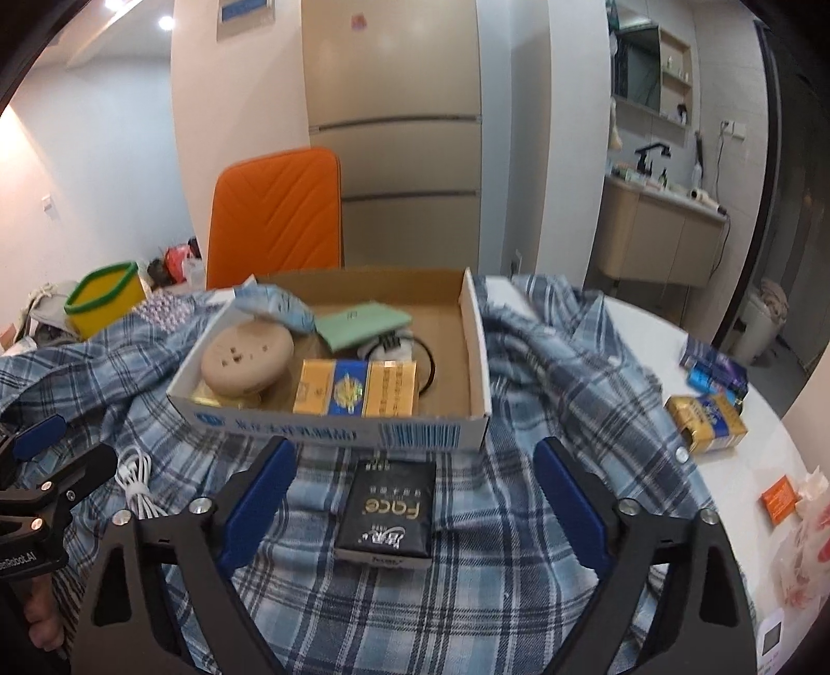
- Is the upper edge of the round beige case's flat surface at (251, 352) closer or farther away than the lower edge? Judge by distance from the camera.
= farther away
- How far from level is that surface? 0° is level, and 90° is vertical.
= 6 deg
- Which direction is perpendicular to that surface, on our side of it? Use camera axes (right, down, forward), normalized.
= [0.03, -0.74, -0.67]
